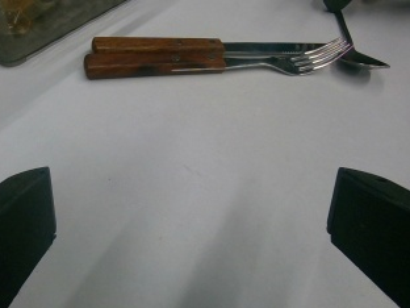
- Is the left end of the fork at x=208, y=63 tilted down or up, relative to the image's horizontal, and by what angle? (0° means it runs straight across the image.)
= 1° down.
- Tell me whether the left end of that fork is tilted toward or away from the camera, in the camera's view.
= Toward.
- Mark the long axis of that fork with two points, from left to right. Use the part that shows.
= x=84, y=65 and x=349, y=61
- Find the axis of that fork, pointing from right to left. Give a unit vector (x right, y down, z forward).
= (-0.90, 0.10, -0.42)
